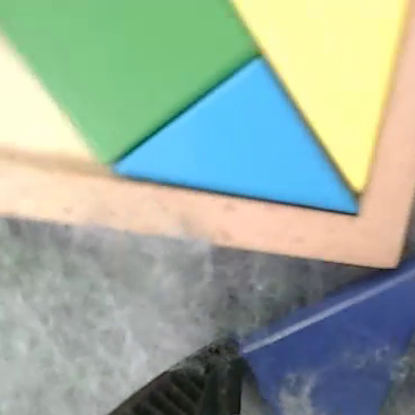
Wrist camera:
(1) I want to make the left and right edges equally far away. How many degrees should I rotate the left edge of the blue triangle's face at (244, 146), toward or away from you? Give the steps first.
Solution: Normal (right, down, forward): [-0.09, 0.19, -0.98]
Result: turn it toward me by 1°
